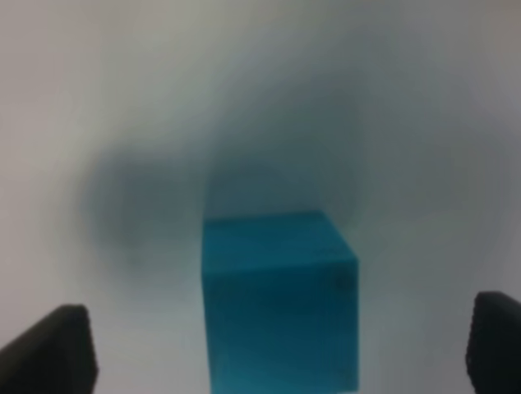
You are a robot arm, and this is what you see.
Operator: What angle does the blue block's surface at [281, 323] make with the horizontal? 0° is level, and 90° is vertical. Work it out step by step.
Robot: Normal (right, down, forward): (0.12, 0.20, -0.97)
Up: (0.11, 0.22, -0.97)
Result: 1°.
